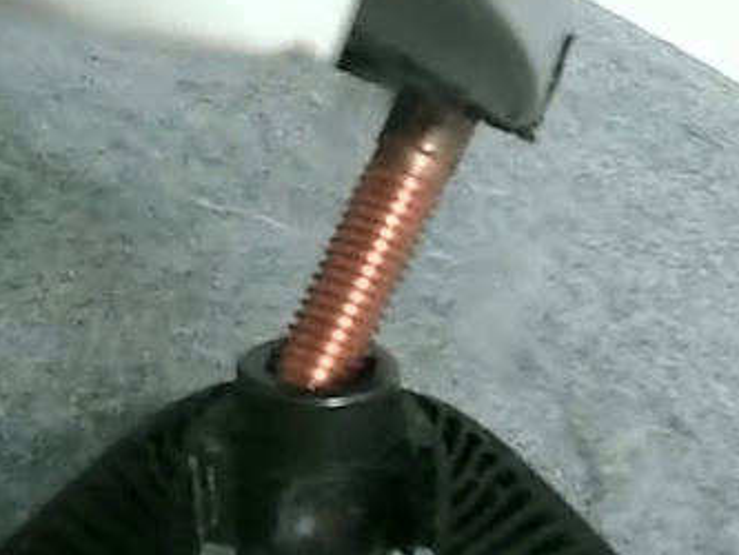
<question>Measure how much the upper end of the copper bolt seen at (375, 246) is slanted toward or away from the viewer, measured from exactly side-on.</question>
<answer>4° away from the viewer</answer>
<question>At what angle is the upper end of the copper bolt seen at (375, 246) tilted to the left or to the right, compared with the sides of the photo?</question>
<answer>27° to the right</answer>
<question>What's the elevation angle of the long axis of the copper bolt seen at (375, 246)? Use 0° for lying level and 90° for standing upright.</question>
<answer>47°</answer>
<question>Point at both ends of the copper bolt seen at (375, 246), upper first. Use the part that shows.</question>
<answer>(447, 103) and (302, 390)</answer>
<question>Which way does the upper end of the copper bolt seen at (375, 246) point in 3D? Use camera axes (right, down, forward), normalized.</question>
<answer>[0.45, -0.89, 0.03]</answer>
